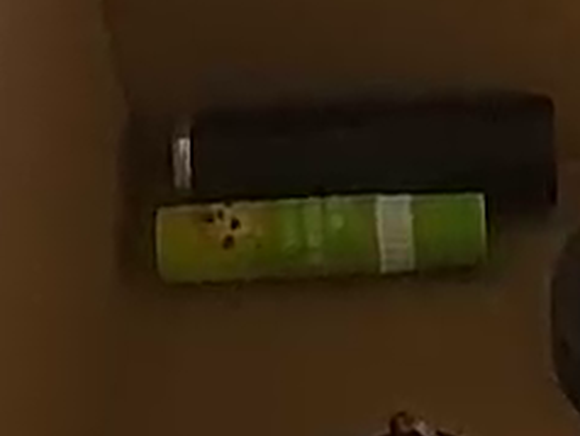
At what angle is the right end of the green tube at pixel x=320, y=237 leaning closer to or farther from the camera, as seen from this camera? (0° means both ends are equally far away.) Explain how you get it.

Ends: right x=487, y=227; left x=153, y=248
Axis, left to right (right, down, forward): [1.00, -0.06, -0.03]
Result: closer by 1 degree

